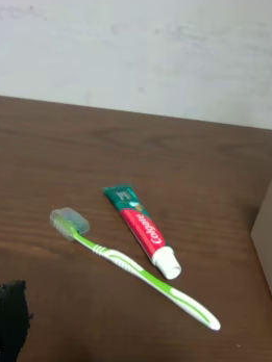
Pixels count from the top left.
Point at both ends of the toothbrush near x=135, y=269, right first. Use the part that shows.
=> x=221, y=325 and x=50, y=214
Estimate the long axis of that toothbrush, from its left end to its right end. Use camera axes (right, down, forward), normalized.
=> [0.78, 0.42, -0.47]
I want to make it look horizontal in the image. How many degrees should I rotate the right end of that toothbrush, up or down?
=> Turn it up by 33°
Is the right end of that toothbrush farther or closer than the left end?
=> Closer
